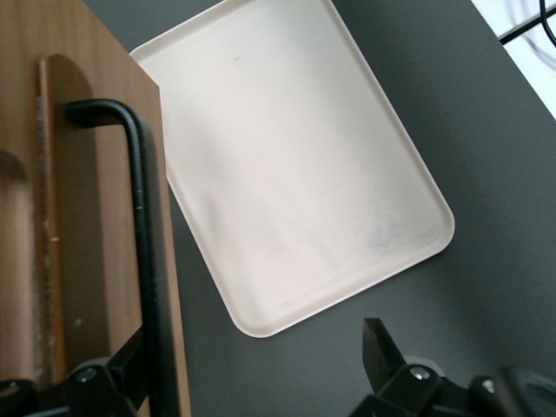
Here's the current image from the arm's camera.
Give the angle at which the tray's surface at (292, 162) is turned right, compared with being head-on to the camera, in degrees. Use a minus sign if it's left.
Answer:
-4
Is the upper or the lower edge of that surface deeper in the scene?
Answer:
upper
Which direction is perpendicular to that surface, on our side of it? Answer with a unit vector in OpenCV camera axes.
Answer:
(-0.11, -0.09, -0.99)
